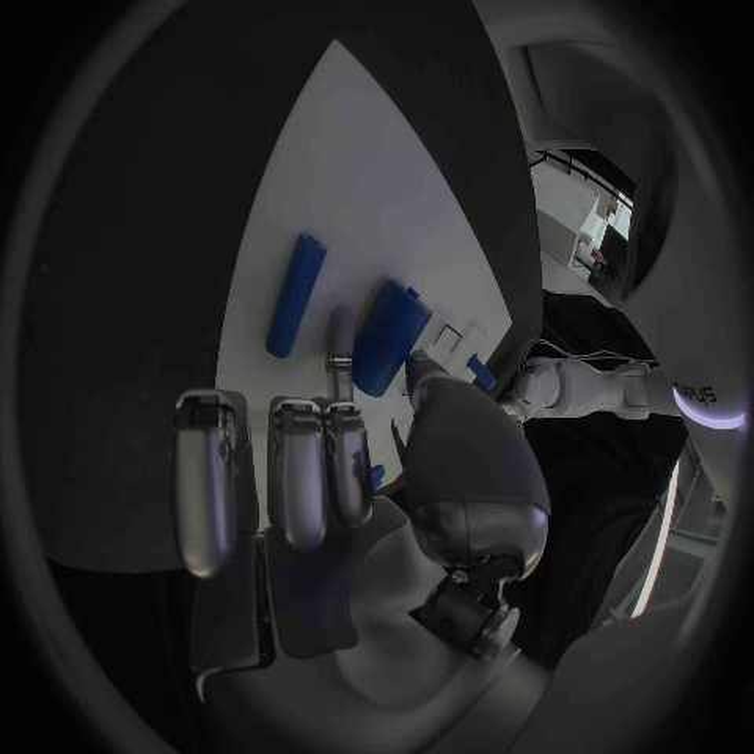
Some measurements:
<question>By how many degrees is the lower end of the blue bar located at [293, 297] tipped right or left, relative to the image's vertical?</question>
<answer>left by 18 degrees</answer>
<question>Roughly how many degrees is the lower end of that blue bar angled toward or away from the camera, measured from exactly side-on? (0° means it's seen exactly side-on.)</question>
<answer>away by 22 degrees</answer>
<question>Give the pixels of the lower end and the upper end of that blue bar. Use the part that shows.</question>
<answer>[276, 357] and [314, 238]</answer>
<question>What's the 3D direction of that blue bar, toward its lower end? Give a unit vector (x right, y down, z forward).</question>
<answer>(-0.51, 0.75, 0.43)</answer>
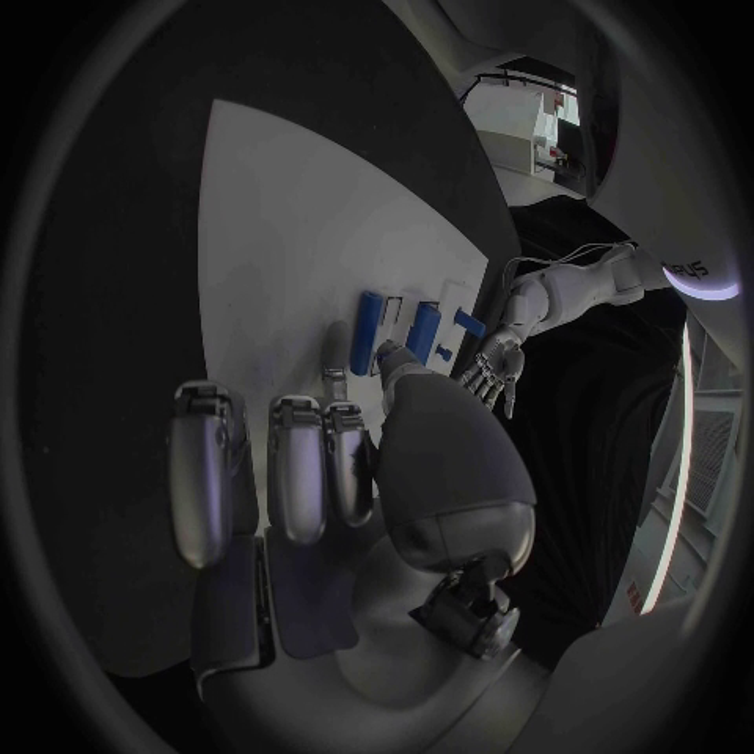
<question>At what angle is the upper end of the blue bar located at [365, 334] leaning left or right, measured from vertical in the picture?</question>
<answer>right by 11 degrees</answer>
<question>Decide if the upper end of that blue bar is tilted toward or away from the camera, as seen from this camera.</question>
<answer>toward</answer>
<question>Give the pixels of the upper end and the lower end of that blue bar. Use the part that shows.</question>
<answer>[373, 292] and [357, 375]</answer>
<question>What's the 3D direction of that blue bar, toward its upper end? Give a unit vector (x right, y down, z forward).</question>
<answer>(0.25, -0.85, -0.46)</answer>
